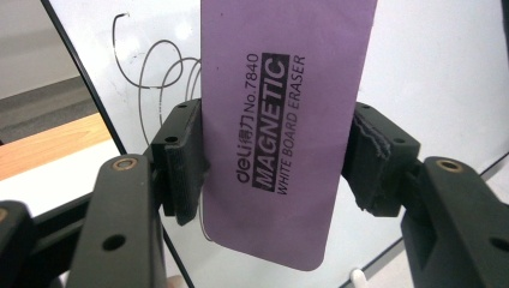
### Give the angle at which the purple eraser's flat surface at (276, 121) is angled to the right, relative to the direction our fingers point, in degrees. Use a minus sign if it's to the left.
-14

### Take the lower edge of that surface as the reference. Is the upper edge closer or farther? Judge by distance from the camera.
Closer.

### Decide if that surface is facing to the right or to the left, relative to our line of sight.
Left.

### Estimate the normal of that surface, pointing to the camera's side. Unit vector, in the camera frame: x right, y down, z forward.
x=-0.24, y=0.26, z=-0.94

